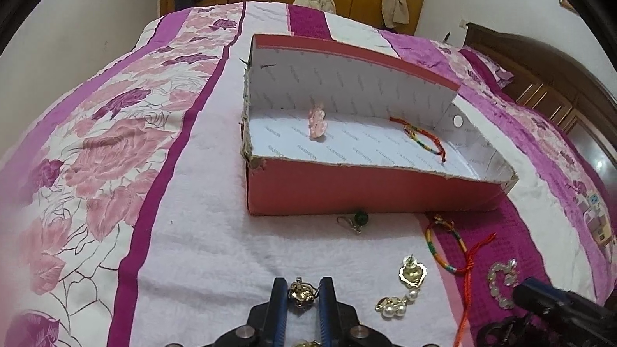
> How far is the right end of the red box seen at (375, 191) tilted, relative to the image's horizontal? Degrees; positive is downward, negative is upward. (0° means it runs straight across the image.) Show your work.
Ends: right (500, 200); left (246, 189)
Result: 2
